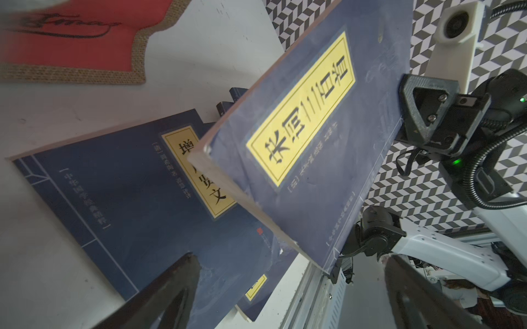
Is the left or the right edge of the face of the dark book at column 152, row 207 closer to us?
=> the left edge
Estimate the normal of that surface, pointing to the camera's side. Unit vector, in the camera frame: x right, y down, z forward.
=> [0.61, -0.30, -0.73]
